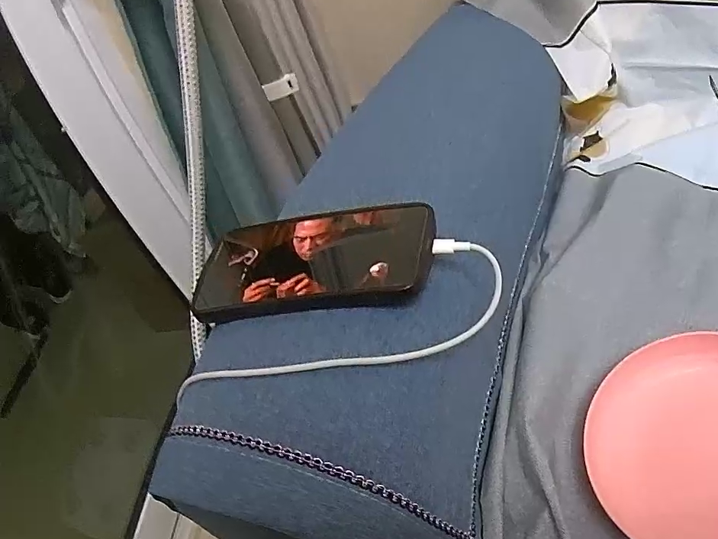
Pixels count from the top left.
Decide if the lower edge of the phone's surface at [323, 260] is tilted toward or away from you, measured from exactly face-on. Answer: toward
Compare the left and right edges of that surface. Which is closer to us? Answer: right
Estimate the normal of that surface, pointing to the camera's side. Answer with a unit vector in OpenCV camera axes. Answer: x=-0.28, y=-0.66, z=-0.70
